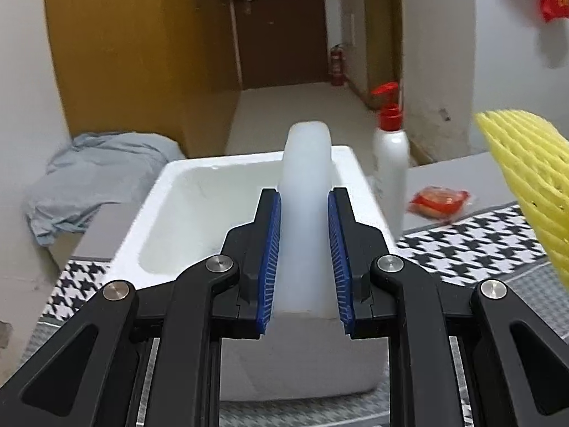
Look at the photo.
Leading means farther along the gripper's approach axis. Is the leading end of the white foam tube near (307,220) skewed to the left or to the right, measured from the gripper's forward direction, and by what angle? 1° to the right
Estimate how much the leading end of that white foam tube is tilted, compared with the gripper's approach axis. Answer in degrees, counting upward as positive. 26
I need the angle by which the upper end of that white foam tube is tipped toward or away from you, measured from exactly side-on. 33° away from me
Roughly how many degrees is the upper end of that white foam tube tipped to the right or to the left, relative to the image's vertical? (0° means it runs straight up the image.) 1° to the right
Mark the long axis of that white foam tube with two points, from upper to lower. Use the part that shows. (308,122) and (306,318)
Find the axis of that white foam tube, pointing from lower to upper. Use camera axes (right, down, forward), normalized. x=0.05, y=-0.86, z=0.51
